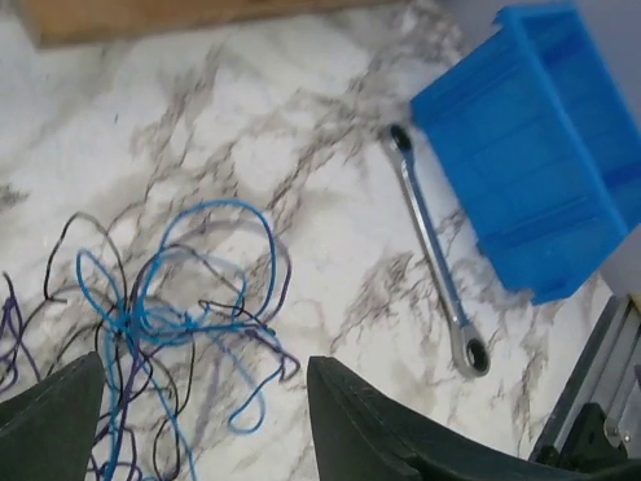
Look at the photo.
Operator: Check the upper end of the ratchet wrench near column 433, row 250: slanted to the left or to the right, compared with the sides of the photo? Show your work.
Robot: Ends: upper column 390, row 125; lower column 477, row 376
Result: to the left
